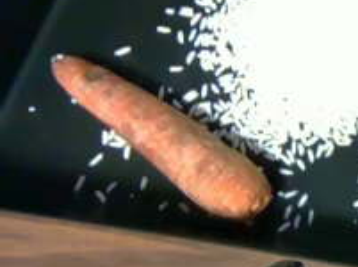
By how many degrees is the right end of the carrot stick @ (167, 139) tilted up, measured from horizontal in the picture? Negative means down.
-36
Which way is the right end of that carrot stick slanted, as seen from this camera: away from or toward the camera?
toward the camera
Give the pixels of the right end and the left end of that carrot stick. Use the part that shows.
(262, 208) and (56, 60)
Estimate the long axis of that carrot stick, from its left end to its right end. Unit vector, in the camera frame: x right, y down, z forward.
(0.61, 0.53, -0.60)
